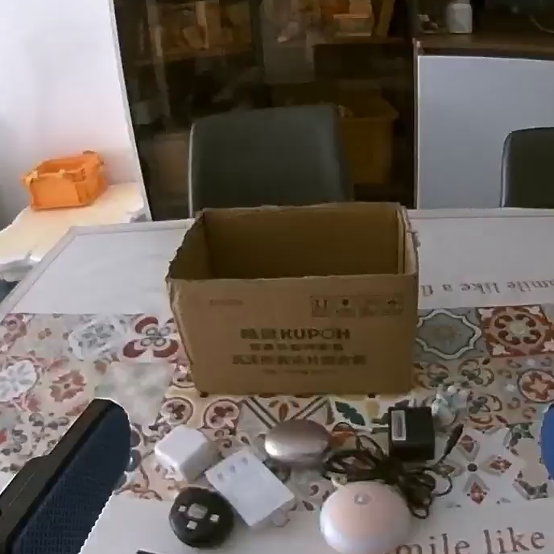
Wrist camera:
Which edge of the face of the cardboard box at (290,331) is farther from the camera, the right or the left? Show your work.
Normal (right, down, forward): (-0.14, 0.56, -0.82)
Result: left

